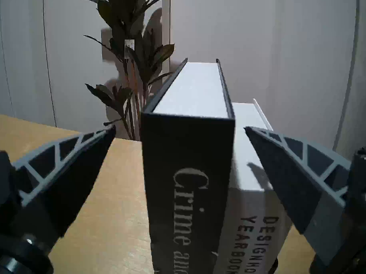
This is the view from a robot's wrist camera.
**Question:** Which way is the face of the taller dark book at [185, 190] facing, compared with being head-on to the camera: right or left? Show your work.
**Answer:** Normal (right, down, forward): x=-0.12, y=0.51, z=-0.85
Result: left

